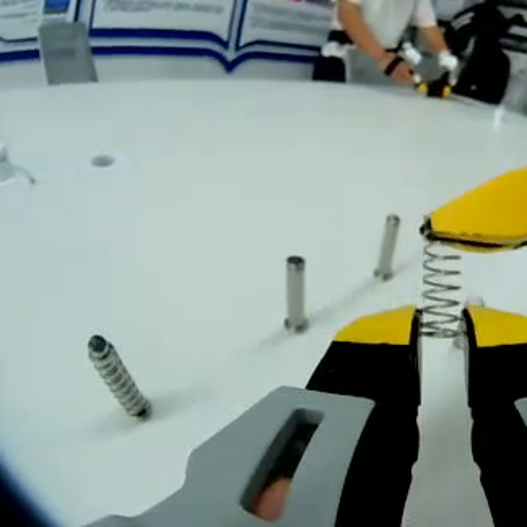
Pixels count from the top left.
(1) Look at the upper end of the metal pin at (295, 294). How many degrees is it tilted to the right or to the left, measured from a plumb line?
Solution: 0 degrees.
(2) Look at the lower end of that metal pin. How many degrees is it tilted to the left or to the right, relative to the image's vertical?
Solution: 0 degrees.
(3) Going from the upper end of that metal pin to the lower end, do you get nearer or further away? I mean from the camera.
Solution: Further away.
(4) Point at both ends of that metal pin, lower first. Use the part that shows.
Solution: (296, 332) and (296, 256)
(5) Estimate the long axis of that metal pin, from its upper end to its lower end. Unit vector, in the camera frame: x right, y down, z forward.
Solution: x=0.01, y=0.79, z=0.61
